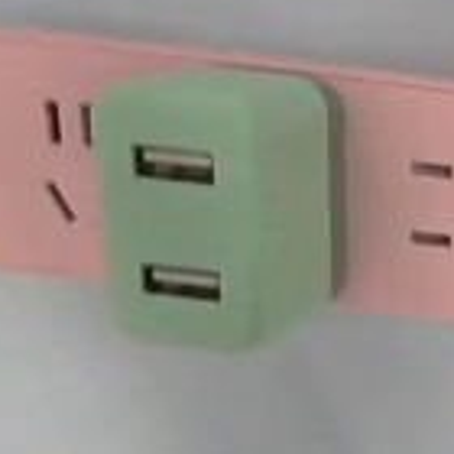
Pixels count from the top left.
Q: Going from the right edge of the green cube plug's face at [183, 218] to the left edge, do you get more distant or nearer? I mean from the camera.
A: more distant
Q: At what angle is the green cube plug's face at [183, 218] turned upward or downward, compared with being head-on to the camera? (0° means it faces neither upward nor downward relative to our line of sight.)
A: 7 degrees downward
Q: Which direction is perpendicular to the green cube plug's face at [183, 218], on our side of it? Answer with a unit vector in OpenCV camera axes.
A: [-0.37, 0.12, -0.92]
